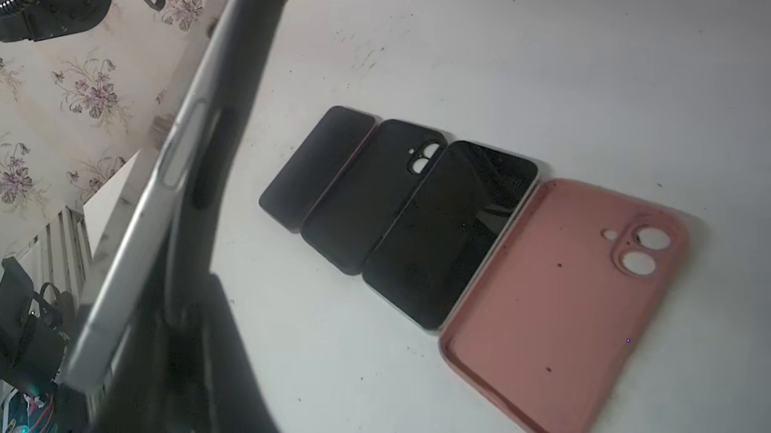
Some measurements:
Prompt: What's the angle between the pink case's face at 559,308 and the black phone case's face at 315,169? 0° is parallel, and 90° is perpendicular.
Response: 1 degree

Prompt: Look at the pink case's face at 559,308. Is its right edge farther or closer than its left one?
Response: closer

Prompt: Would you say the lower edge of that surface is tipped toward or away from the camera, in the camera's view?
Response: toward

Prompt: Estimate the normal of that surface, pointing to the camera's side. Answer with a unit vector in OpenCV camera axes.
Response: [-0.35, -0.53, -0.78]

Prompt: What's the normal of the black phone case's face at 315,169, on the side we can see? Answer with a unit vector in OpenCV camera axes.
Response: [-0.36, -0.52, -0.77]

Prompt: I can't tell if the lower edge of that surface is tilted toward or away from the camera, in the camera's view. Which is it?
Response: toward

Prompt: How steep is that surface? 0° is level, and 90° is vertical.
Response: 1 degree

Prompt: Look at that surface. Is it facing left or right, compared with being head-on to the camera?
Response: left

